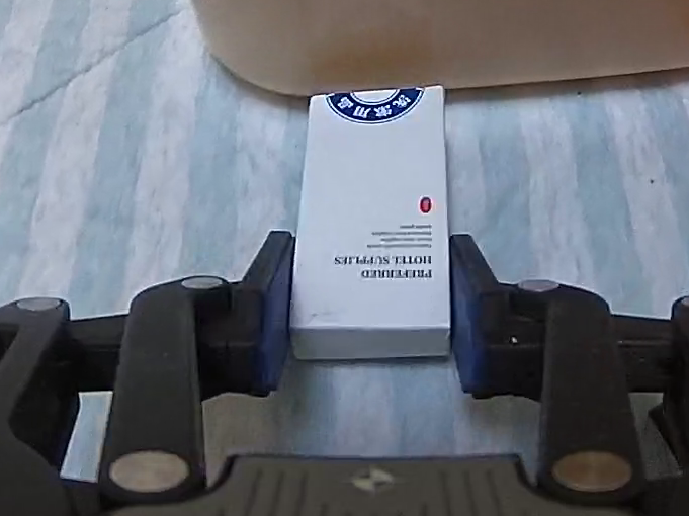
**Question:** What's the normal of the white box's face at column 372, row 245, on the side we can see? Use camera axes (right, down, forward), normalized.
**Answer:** (-0.06, -0.52, -0.85)

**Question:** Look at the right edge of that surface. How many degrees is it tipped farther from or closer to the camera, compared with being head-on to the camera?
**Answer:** 2° closer to the camera

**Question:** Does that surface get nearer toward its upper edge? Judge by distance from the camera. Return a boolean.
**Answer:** False

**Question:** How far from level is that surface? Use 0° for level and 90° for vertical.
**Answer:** 8°

